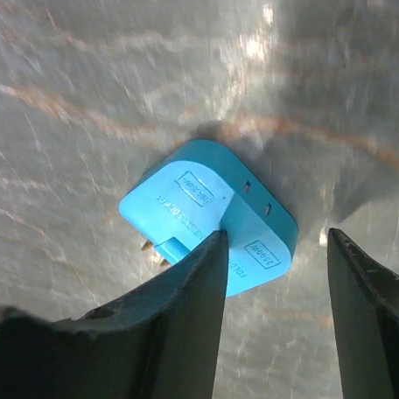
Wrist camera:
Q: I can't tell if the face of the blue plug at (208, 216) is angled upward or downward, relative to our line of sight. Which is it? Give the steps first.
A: Normal (right, down, forward): (-0.34, 0.53, -0.78)
Result: Down.
